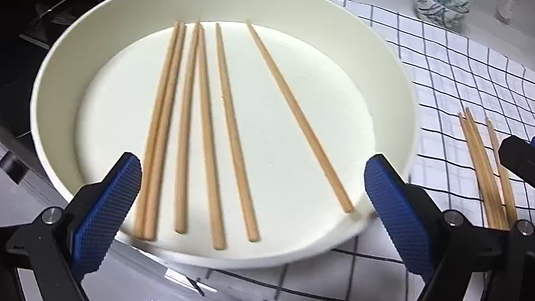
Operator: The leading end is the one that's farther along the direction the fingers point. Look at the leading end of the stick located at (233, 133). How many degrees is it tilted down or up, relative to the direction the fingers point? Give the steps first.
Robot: Ends: upper (216, 23); lower (253, 242)
Axis, lower to upper (right, down, forward): (-0.21, -0.83, 0.52)
Fingers: (-0.05, -0.50, 0.86)
Result: 27° up
